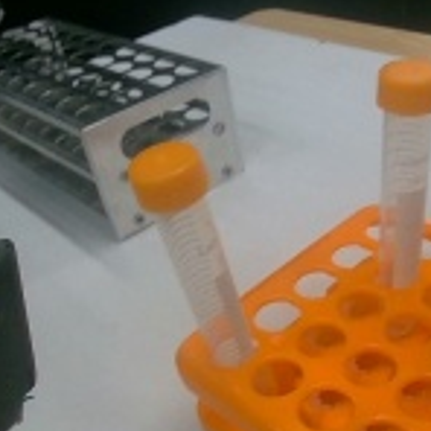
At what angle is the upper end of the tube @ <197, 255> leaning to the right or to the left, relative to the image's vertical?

left by 20°

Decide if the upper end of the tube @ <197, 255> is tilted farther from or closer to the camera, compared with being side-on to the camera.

closer

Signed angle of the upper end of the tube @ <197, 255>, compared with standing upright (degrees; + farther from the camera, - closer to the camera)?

-5

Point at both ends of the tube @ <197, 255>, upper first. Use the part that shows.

<156, 144> and <238, 363>

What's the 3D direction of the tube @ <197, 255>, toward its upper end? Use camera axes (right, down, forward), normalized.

x=-0.24, y=-0.76, z=-0.60

